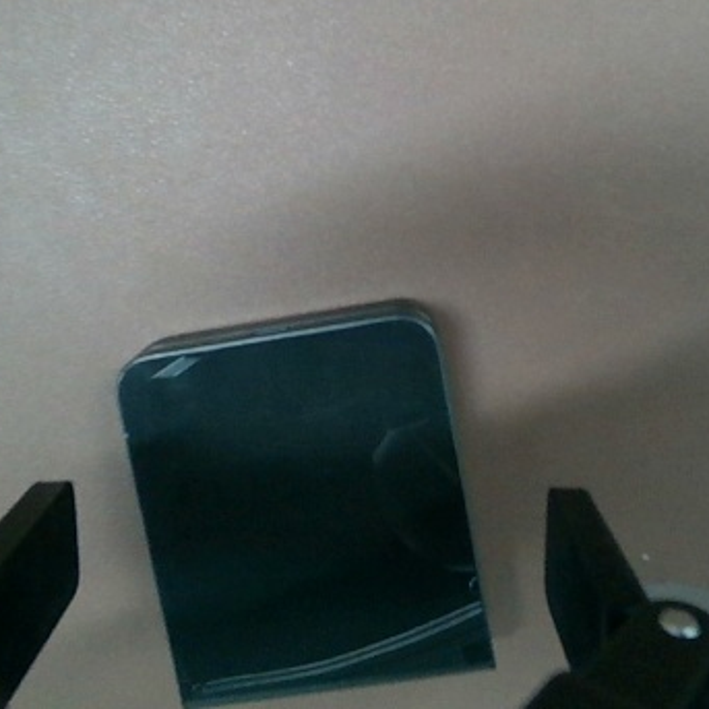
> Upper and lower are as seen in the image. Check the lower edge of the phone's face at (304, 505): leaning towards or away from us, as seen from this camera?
away from us
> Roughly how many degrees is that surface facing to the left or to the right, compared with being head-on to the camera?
7° to the left
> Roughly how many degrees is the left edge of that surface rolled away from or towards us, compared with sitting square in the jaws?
3° away from us
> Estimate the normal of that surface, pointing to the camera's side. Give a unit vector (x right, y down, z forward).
[-0.06, 0.23, -0.97]
